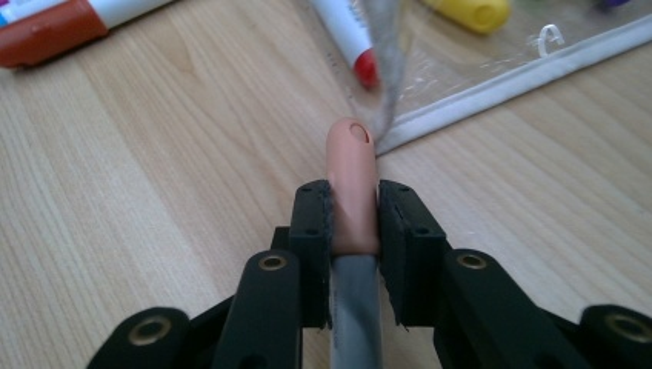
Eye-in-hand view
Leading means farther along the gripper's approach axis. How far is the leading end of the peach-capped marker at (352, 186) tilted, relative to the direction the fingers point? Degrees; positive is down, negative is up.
-43

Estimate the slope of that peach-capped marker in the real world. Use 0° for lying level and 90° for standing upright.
5 degrees.

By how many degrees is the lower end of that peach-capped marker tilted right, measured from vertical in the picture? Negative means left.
6

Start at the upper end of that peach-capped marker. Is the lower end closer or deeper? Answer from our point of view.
Closer.

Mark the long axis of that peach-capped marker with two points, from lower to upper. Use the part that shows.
(360, 255) and (345, 118)

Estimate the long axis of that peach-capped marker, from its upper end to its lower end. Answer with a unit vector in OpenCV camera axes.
[0.05, 0.87, -0.49]

